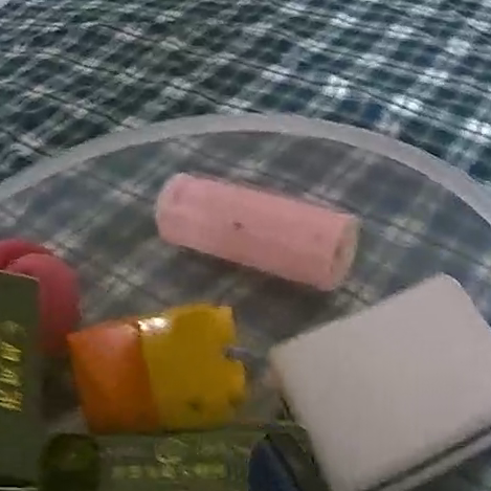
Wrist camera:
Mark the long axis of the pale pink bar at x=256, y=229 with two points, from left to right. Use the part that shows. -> x=157, y=201 and x=354, y=257
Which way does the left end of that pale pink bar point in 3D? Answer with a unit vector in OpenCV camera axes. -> x=-0.88, y=-0.26, z=0.41
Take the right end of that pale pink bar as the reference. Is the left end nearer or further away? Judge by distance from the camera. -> Further away.
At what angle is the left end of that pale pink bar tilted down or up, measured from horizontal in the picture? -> Up by 16 deg.
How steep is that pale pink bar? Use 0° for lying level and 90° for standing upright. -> 1 deg.
